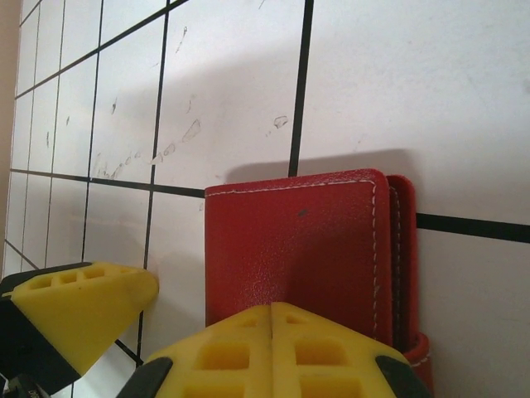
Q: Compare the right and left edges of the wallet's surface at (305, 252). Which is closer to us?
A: right
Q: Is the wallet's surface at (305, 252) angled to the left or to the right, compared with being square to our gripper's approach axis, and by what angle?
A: left by 39 degrees
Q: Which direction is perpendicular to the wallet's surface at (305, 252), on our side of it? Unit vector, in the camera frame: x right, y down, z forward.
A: (-0.60, 0.02, -0.80)
